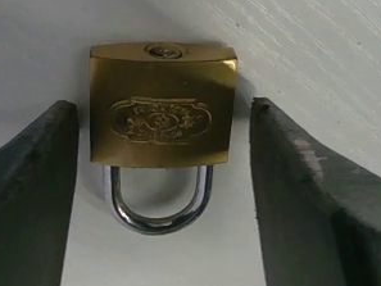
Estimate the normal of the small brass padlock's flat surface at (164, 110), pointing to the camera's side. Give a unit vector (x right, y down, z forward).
x=0.08, y=0.47, z=-0.88
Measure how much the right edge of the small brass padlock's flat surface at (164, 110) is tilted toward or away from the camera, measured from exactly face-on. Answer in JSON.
{"direction": "away", "degrees": 2}
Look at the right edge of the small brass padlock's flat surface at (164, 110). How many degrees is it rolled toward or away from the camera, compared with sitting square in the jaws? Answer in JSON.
{"direction": "away", "degrees": 2}
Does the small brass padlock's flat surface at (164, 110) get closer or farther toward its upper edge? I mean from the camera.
Closer.
